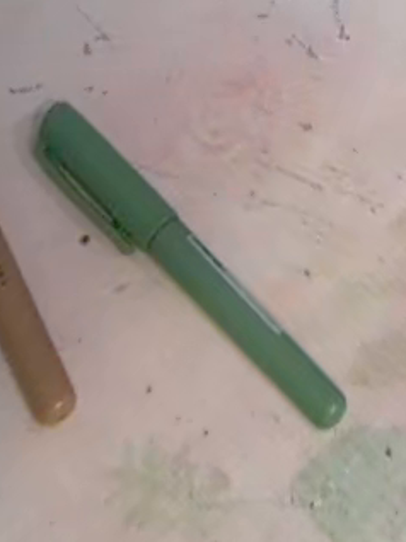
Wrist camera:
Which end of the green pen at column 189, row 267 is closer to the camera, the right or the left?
right

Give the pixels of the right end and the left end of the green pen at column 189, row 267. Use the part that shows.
column 343, row 417 and column 37, row 119

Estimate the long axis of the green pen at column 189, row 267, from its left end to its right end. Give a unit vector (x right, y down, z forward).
(0.72, 0.64, -0.27)

